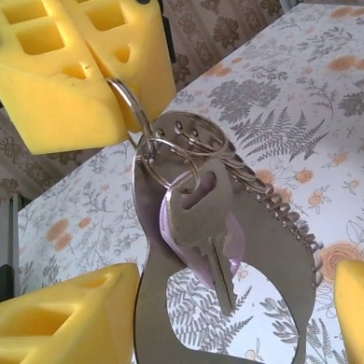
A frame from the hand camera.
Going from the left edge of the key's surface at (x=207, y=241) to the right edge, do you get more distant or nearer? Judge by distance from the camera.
More distant.

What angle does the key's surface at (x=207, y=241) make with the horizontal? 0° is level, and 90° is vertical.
90 deg.

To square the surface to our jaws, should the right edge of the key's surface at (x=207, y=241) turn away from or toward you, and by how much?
Turn it 37 deg toward me.

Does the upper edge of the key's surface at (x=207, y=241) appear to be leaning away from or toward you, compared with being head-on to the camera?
Toward.

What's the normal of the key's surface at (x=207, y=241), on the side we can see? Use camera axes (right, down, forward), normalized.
(0.50, 0.32, -0.81)

